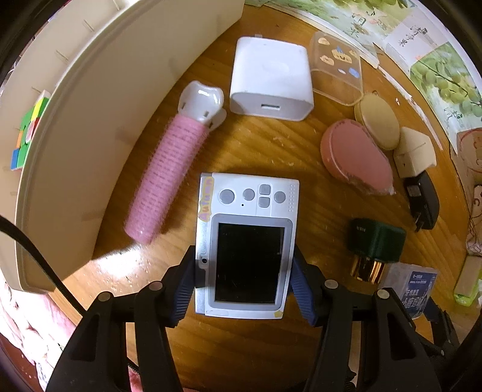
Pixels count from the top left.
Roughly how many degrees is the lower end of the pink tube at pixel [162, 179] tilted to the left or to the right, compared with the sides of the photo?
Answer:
Left by 25 deg.
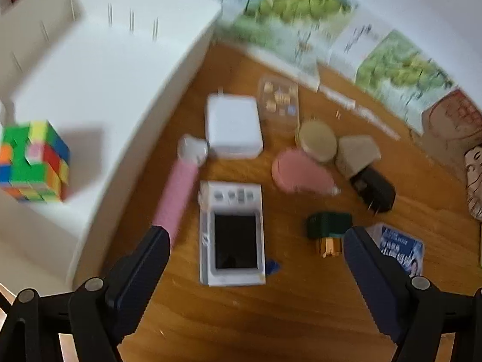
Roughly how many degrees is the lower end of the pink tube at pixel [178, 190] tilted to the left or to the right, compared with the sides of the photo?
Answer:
Left by 20 deg.
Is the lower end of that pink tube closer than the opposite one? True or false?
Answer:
True.
